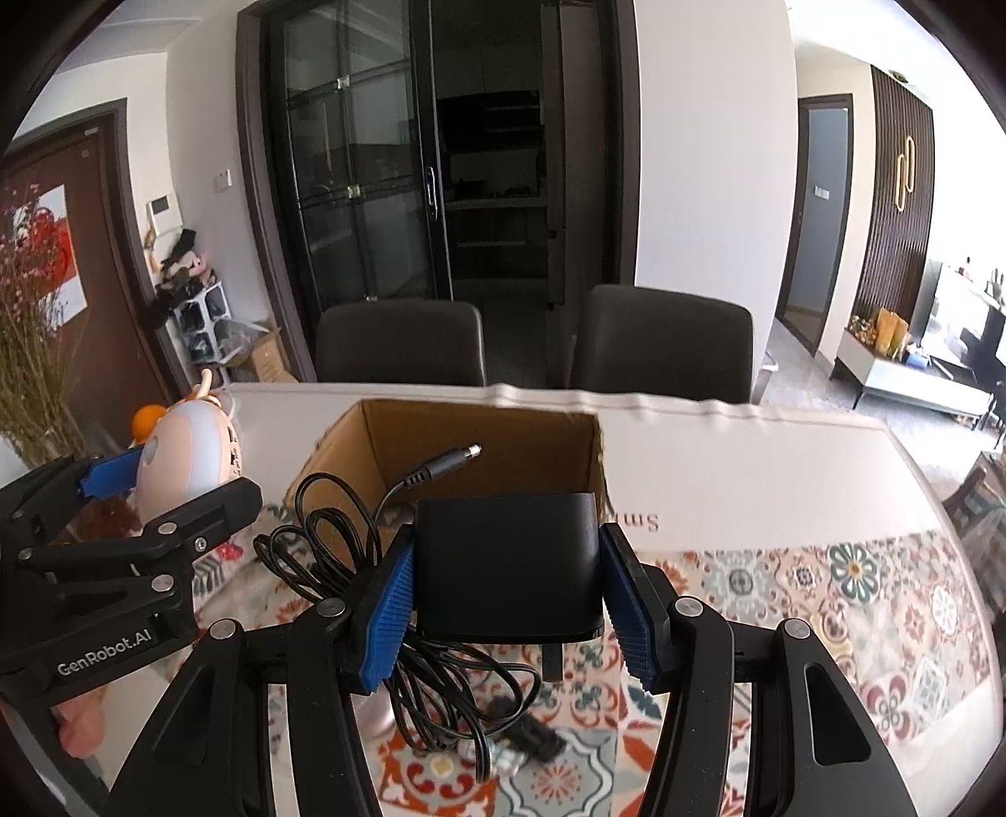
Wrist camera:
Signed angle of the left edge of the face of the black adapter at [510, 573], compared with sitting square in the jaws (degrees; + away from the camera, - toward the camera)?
3
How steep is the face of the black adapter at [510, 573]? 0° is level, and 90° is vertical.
31 degrees.
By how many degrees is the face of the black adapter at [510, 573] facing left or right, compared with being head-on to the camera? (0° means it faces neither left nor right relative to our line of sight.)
3 degrees left.
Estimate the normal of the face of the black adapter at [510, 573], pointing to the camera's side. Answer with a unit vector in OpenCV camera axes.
(-0.07, -0.40, -0.91)
